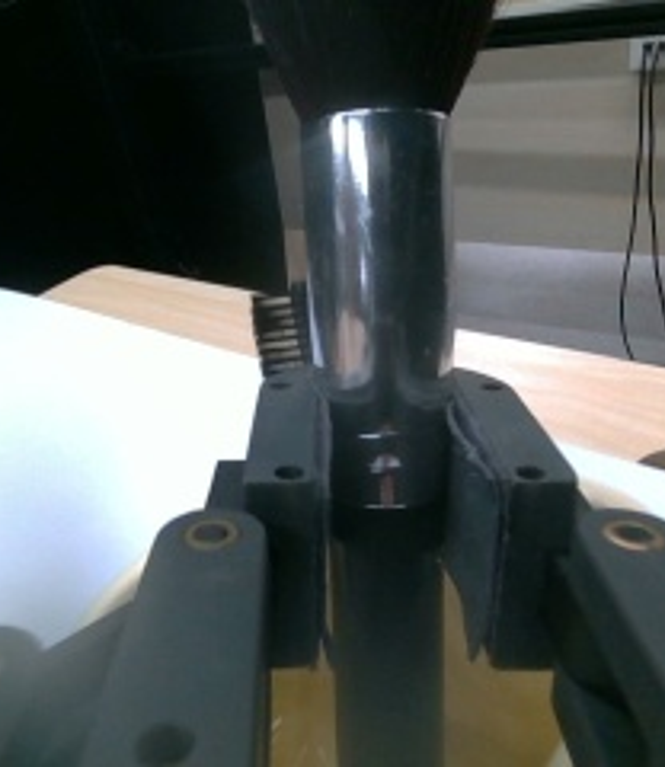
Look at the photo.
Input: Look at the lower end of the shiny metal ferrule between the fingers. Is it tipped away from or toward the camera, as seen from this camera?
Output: away from the camera
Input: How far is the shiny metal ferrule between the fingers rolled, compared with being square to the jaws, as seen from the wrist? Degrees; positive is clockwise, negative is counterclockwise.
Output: -5
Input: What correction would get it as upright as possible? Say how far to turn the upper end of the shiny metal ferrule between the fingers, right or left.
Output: turn it left by 6°
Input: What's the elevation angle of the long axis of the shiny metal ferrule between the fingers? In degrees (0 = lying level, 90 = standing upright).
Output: 72°
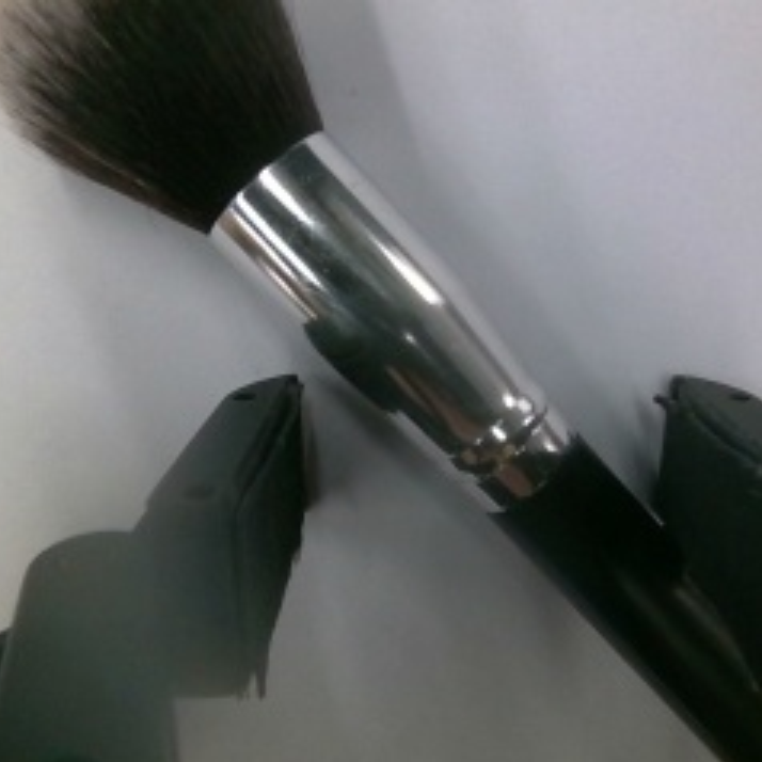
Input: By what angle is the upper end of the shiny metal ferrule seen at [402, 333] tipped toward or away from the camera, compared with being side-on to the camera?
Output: toward the camera by 7°
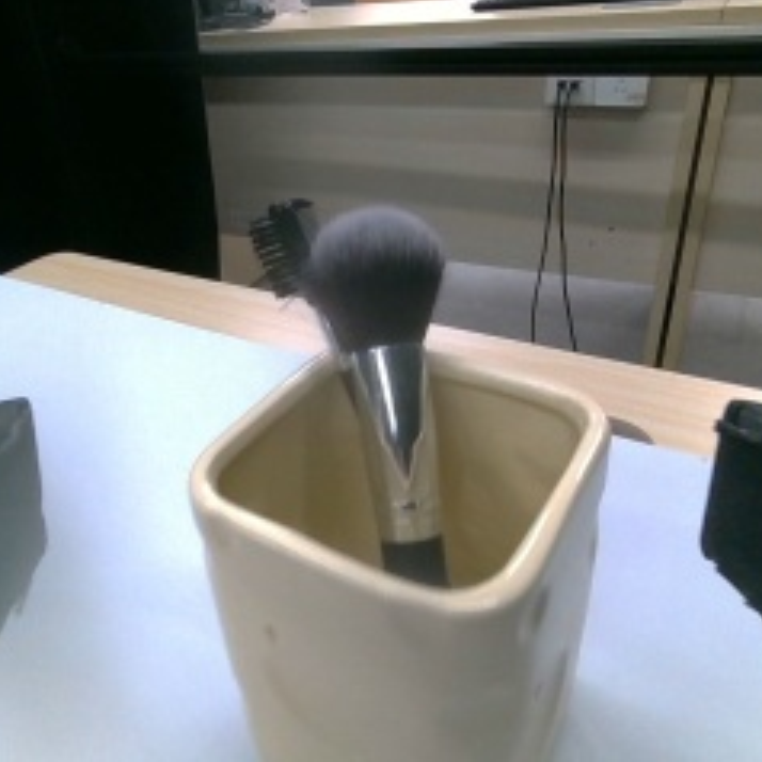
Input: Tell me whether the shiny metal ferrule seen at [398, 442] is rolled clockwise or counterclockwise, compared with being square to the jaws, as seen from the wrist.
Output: counterclockwise
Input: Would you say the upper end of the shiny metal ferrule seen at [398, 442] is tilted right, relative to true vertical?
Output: no
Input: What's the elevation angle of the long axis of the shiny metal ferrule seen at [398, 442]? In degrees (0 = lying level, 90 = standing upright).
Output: 55°
